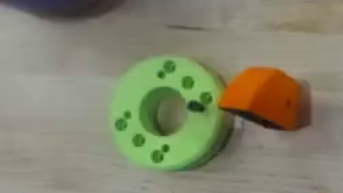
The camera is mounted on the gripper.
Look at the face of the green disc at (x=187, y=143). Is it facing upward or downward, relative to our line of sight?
up
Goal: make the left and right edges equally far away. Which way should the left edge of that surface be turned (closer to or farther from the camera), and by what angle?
turn it 30° closer to the camera
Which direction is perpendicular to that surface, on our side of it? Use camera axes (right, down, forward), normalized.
(-0.51, -0.20, -0.84)
